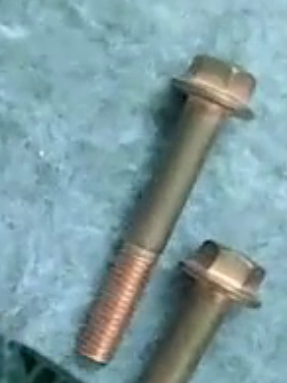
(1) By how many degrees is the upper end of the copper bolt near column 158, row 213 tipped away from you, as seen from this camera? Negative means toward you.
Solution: -4
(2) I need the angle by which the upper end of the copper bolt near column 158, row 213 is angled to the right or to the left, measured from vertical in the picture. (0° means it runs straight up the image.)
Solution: 26° to the right.
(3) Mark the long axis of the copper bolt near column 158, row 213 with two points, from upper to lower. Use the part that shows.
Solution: column 232, row 63 and column 87, row 359
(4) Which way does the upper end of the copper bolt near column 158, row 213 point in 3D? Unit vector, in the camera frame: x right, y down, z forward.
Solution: [0.43, -0.90, -0.05]
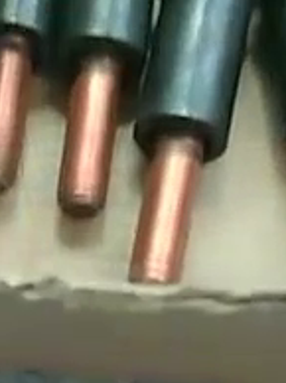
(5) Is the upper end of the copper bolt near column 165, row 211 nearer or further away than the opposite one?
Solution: Further away.
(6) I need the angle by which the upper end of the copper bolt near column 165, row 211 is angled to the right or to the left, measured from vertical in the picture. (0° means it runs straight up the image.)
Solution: 13° to the right.
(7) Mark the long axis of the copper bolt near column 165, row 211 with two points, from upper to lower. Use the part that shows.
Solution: column 183, row 135 and column 148, row 285
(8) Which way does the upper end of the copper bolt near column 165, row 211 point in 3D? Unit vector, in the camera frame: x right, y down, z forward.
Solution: [0.20, -0.90, 0.39]
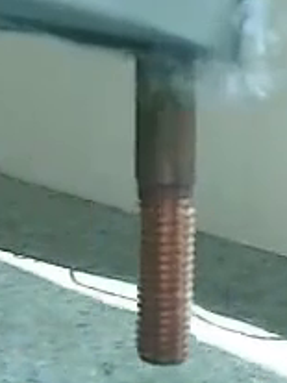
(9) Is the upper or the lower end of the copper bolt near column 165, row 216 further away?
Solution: The lower end.
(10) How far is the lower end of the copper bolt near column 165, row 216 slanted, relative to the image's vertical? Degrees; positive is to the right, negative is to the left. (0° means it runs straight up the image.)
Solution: 0
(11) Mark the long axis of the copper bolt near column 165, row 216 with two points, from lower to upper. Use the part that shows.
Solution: column 166, row 363 and column 164, row 57
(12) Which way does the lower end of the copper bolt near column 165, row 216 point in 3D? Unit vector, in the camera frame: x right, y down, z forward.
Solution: [0.01, 0.98, 0.17]
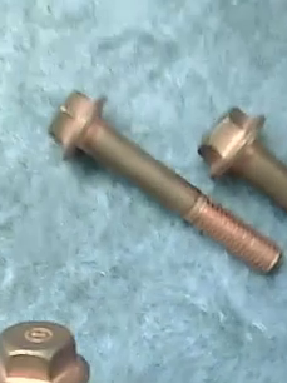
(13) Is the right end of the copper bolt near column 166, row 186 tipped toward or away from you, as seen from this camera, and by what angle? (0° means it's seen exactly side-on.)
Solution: 7° away from me.
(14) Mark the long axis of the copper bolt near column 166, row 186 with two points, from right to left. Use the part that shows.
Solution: column 277, row 264 and column 59, row 109
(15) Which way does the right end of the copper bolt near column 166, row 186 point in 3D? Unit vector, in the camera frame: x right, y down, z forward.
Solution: [0.81, 0.58, 0.09]
